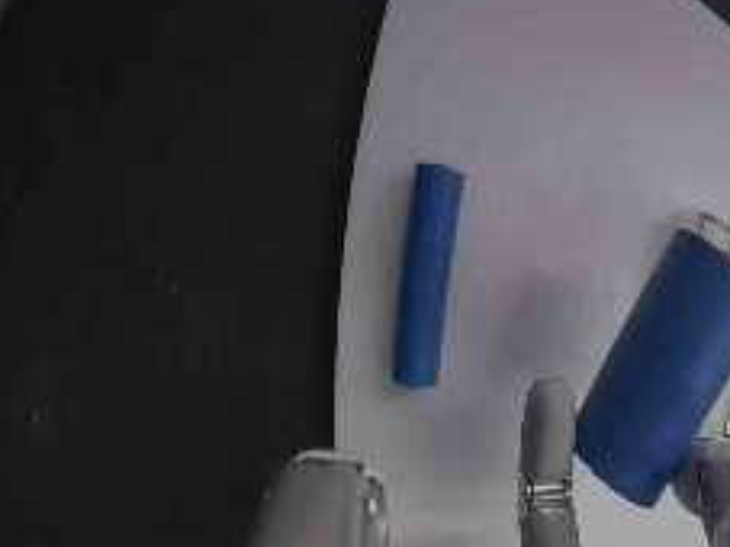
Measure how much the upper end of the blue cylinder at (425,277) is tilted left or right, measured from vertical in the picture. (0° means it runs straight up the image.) 8 degrees right
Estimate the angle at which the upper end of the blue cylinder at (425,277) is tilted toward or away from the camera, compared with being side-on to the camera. 5 degrees toward
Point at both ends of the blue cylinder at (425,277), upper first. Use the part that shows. (443,165) and (414,387)
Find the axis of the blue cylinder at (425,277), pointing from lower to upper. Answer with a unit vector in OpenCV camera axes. [0.11, -0.99, -0.10]
